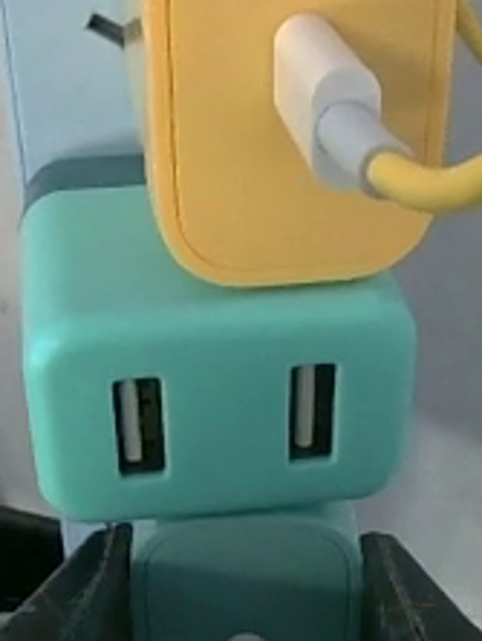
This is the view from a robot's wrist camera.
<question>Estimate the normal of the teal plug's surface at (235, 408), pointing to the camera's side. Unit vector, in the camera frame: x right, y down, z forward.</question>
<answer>(0.06, 0.37, -0.93)</answer>
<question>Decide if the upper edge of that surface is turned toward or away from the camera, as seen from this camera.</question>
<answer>toward</answer>
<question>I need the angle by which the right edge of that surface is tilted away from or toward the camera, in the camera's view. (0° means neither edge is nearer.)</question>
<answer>away by 4°</answer>
